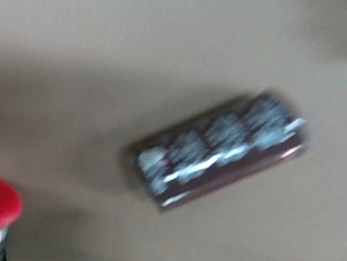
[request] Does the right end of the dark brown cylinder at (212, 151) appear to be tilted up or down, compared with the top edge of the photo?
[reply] up
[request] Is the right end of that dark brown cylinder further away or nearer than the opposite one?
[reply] further away
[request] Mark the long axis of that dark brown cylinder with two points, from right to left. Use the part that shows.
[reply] (300, 112) and (136, 184)
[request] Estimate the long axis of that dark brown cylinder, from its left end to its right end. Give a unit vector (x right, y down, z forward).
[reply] (0.89, -0.44, 0.14)
